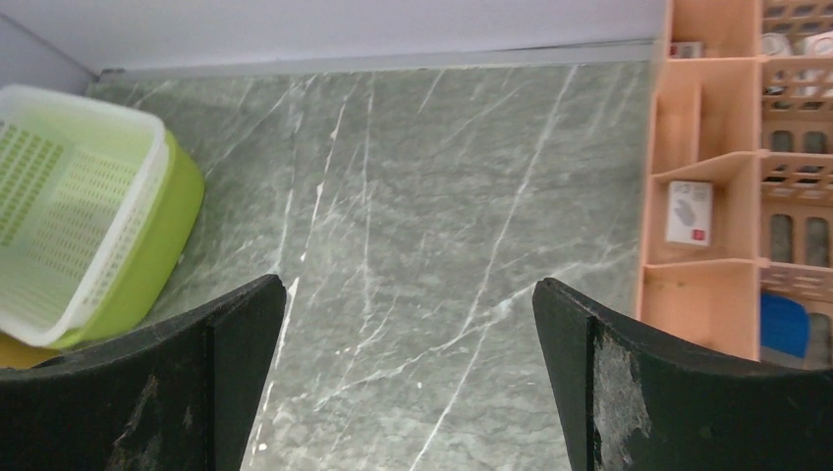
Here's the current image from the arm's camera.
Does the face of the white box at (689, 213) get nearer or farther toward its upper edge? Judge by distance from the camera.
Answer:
Farther
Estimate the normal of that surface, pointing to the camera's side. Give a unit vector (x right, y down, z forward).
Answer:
(-0.32, -0.29, -0.90)
